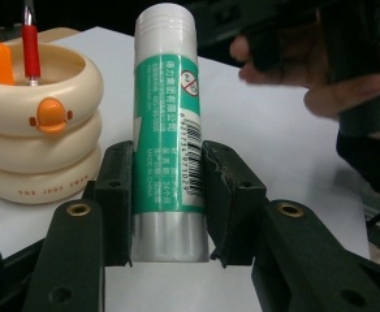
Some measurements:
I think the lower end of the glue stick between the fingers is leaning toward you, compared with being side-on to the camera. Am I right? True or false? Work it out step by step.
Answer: Ends: lower (171, 261); upper (163, 3)
Axis, upper to lower (right, down, forward): [0.05, 0.95, -0.30]
Result: True.
